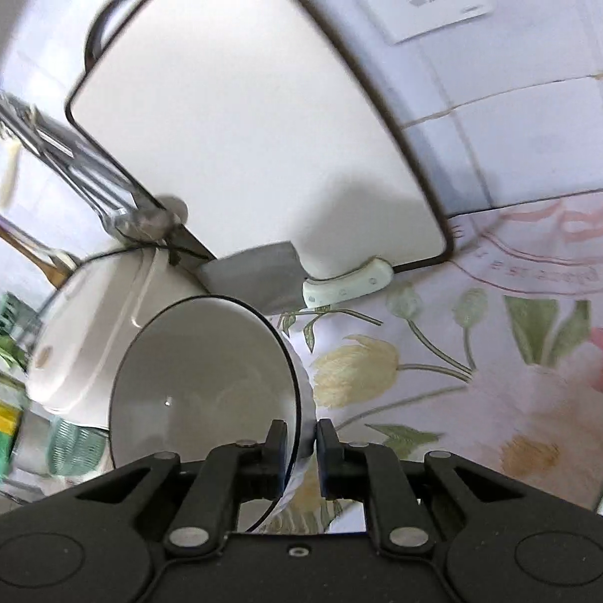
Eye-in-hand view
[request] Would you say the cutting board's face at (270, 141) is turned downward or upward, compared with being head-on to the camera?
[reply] Down.
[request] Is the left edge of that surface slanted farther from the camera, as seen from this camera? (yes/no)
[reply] Yes.
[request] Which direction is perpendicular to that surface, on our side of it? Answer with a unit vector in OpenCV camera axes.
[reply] (-0.27, 0.76, -0.59)
